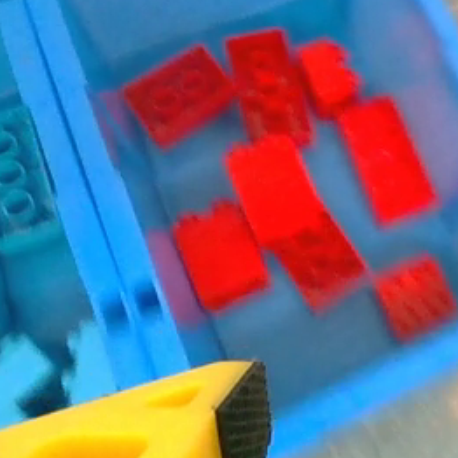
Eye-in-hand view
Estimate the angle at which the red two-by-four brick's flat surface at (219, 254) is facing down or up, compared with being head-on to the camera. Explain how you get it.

Normal (right, down, forward): x=-0.12, y=-0.25, z=-0.96
Result: 13 deg up

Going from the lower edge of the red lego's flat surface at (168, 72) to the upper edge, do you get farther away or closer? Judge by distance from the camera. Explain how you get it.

Normal (right, down, forward): x=-0.10, y=-0.17, z=-0.98
Result: Farther away

